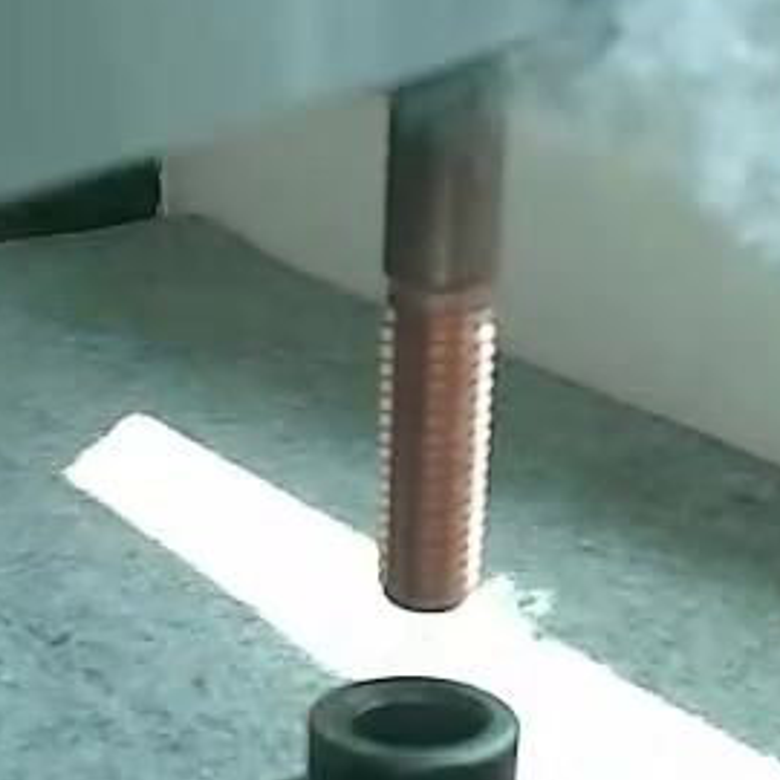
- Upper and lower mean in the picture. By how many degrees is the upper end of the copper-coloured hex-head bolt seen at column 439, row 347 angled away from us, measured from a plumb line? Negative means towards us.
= -2
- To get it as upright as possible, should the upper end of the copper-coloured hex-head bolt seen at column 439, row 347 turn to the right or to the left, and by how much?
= Turn it 2 deg to the right
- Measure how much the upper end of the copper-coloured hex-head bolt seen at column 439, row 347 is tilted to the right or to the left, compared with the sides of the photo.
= 2 deg to the right
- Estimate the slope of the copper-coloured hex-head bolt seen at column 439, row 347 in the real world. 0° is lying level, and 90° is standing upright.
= 87 deg
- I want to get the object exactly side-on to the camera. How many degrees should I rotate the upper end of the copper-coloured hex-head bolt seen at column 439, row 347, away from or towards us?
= Turn it 23 deg away from us
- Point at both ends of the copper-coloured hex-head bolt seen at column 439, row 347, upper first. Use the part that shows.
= column 450, row 62 and column 429, row 611
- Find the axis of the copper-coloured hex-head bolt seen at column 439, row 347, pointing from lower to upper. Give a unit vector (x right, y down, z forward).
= x=0.02, y=-0.91, z=-0.40
